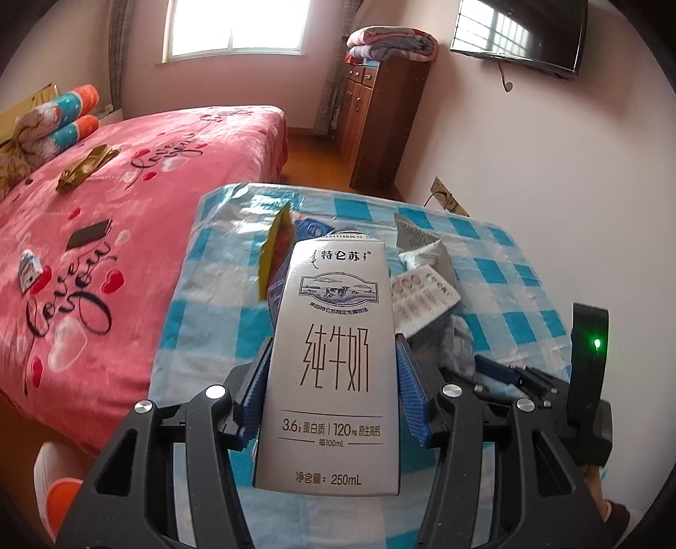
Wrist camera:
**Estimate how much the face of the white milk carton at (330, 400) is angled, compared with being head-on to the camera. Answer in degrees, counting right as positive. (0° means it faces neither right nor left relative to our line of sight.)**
6

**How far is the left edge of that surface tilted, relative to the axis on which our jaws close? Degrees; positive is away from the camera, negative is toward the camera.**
-6

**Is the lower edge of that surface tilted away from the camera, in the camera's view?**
No.

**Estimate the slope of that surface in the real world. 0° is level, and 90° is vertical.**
4 deg.

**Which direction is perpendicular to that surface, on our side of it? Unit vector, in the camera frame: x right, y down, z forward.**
[0.12, -0.62, -0.78]

